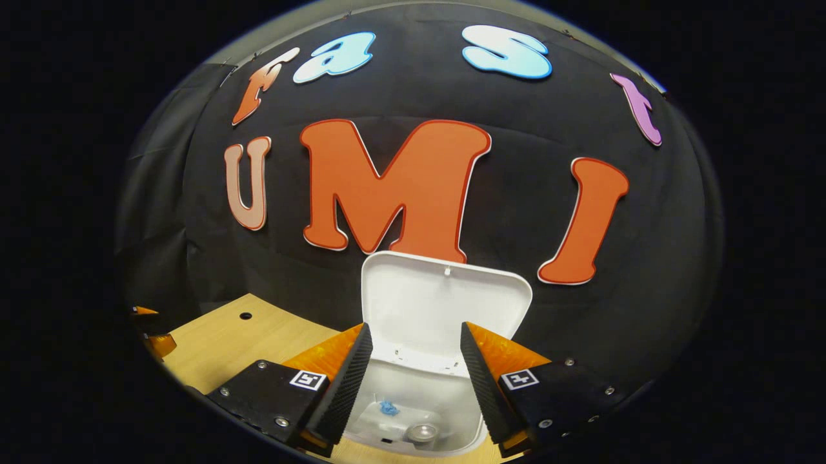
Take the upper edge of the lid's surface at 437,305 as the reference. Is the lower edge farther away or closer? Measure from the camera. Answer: farther away
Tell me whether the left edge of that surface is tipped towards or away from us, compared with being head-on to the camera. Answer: away from us
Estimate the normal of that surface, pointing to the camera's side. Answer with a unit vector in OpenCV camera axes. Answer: (-0.31, 0.23, -0.92)
